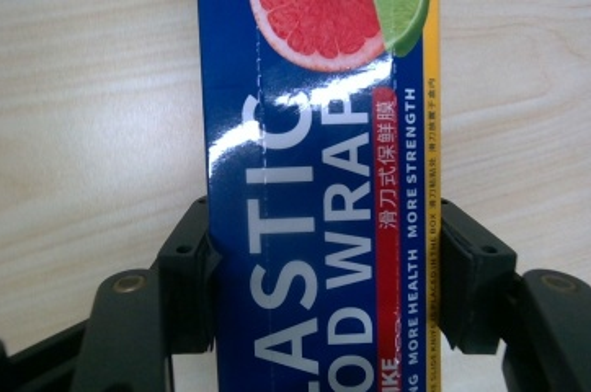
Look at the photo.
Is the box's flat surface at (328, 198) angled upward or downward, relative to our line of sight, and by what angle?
3° down
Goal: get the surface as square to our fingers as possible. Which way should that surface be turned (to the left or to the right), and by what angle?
turn it 1° left
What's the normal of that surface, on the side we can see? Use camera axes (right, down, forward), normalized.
(0.04, 0.04, -1.00)
